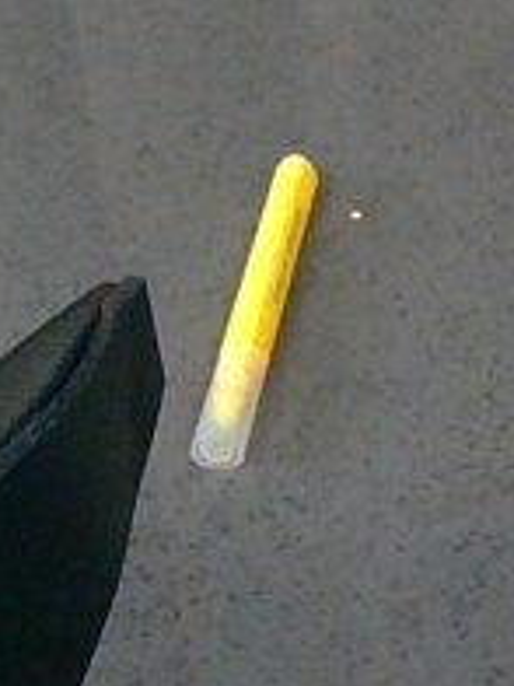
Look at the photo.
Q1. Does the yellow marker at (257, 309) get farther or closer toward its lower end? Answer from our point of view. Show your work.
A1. Ends: lower (211, 468); upper (301, 156)
Axis, upper to lower (right, down, forward): [-0.19, 0.73, -0.65]
Result: closer

